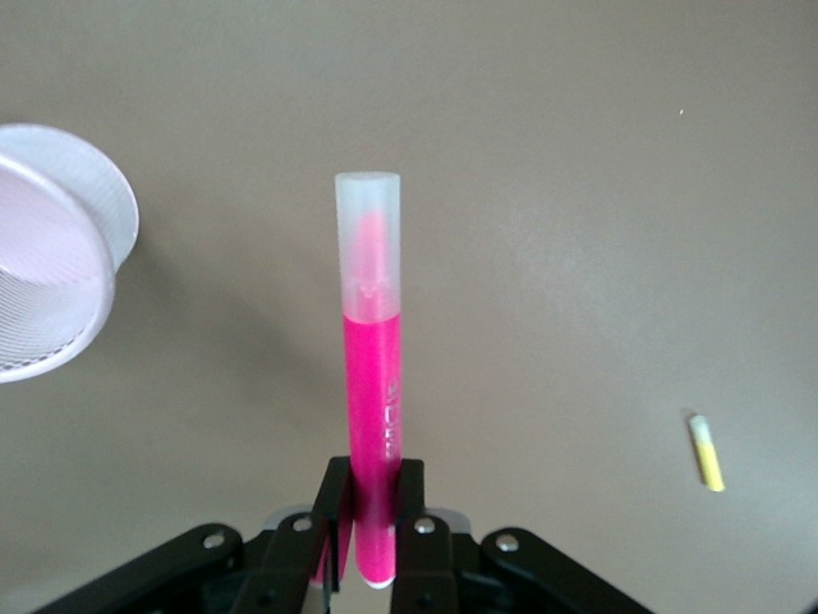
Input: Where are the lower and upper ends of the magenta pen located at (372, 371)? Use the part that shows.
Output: (380, 587) and (366, 173)
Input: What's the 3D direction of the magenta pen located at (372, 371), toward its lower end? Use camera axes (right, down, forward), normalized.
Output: x=0.01, y=0.95, z=0.31
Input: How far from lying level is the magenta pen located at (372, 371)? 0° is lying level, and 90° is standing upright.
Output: 6 degrees
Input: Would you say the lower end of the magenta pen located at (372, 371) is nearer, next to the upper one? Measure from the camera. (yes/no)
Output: no
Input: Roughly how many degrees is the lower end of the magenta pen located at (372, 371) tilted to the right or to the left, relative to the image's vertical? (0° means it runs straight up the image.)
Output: right by 2 degrees
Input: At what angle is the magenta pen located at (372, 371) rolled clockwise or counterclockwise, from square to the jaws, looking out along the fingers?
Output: 0 degrees
